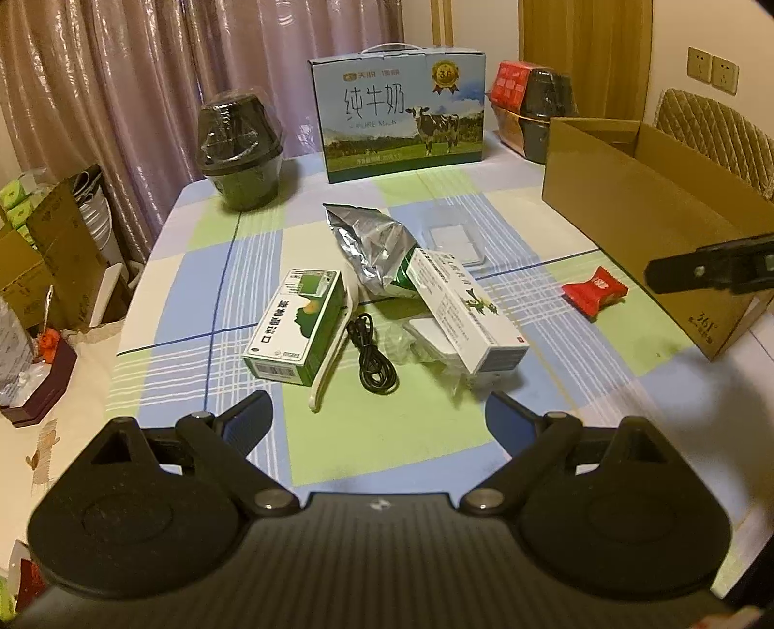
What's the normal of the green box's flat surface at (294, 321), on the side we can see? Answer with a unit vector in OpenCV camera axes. x=-0.05, y=-0.69, z=-0.72
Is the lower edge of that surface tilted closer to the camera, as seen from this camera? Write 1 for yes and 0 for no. 1
